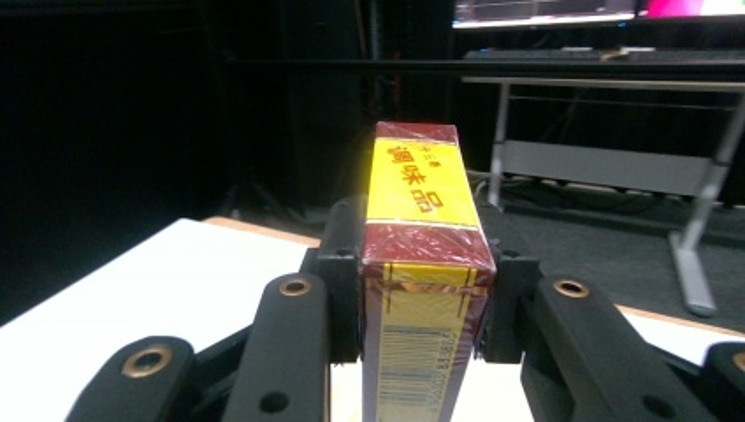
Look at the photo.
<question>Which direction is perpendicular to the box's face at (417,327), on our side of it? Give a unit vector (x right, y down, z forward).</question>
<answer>x=-0.03, y=0.63, z=-0.78</answer>
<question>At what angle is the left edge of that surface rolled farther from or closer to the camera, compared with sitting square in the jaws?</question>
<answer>Farther from the camera by 2°.</answer>
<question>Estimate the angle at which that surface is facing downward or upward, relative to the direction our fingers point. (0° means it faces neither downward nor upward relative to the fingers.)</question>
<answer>Downward by 21°.</answer>
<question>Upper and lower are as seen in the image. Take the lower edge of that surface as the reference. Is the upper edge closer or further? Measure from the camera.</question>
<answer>Closer.</answer>
